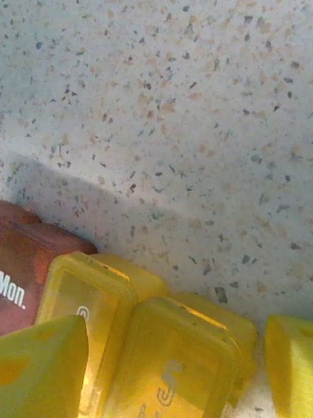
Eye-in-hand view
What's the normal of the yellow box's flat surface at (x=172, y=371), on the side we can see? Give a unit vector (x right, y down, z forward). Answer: x=-0.47, y=-0.02, z=-0.88
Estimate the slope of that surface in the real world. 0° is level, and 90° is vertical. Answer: 3 degrees
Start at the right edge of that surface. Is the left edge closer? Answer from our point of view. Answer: no
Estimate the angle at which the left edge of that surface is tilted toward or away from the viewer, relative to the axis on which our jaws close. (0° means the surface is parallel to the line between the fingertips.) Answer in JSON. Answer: {"direction": "away", "degrees": 25}
